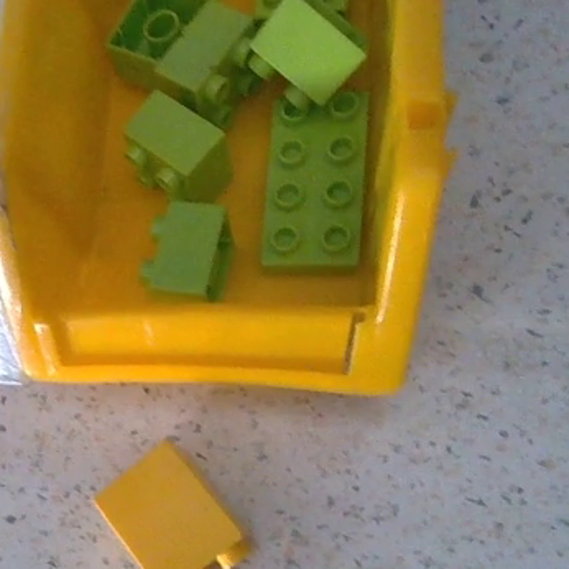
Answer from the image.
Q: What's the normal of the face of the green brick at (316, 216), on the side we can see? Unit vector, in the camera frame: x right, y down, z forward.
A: x=-0.05, y=-0.29, z=-0.96
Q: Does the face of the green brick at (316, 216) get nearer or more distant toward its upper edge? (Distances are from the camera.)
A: More distant.
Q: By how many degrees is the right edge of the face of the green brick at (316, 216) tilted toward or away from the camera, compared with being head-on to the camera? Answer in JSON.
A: {"direction": "toward", "degrees": 1}
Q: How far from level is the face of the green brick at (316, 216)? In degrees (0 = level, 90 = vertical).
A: 3°.
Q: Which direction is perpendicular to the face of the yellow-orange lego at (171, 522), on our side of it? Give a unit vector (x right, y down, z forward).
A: x=-0.01, y=-0.42, z=-0.91
